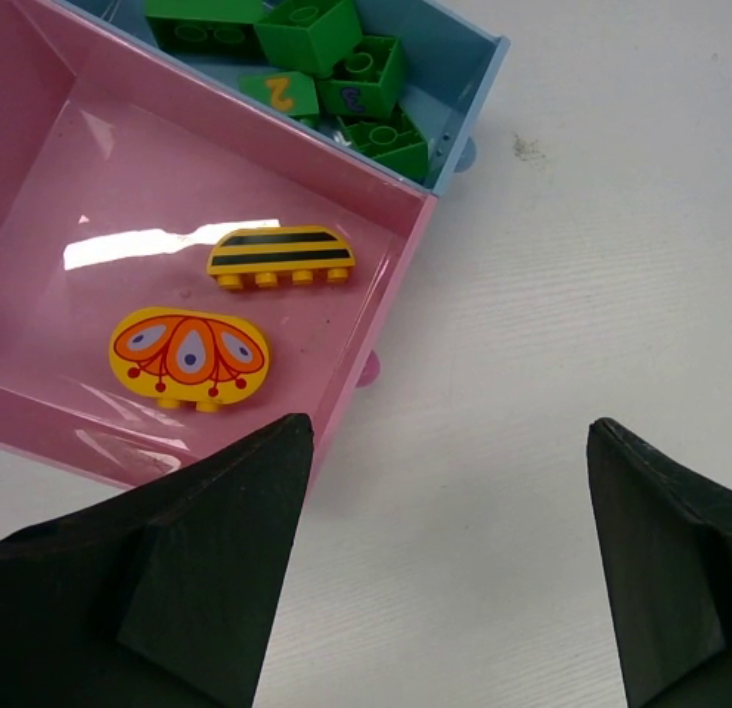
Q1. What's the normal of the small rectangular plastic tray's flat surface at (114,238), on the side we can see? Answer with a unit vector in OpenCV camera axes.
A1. [0.10, 0.01, -1.00]

